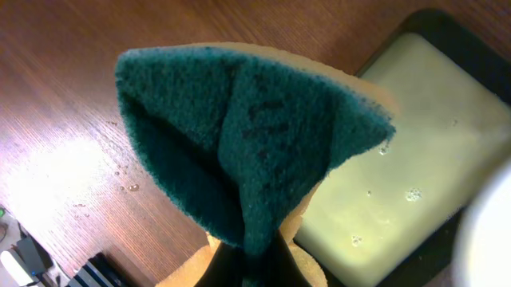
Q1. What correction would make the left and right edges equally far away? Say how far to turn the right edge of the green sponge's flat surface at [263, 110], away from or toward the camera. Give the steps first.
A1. Normal (right, down, forward): x=-0.03, y=0.24, z=-0.97
Result: 0 deg.

